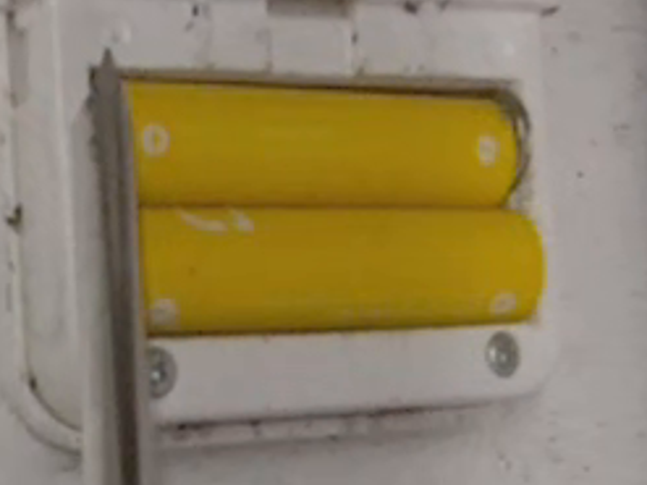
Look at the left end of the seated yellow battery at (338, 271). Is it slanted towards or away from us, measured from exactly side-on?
Towards
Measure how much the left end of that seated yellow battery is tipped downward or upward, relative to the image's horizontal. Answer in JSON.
{"direction": "down", "degrees": 1}
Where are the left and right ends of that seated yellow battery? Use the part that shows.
(140, 274) and (543, 268)
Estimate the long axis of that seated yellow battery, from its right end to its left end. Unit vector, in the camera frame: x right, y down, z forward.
(-0.86, 0.01, -0.51)
